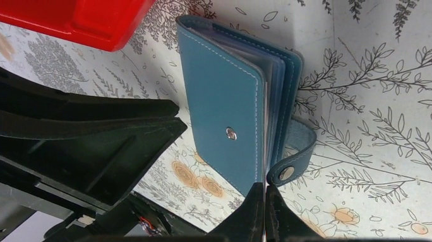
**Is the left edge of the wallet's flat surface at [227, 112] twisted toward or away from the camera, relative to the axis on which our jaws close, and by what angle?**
Away by 46 degrees.

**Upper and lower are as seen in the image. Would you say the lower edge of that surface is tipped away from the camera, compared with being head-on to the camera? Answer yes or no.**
Yes.

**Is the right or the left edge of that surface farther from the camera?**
Left.

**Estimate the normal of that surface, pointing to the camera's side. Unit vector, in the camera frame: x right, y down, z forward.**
x=-0.81, y=0.39, z=-0.43

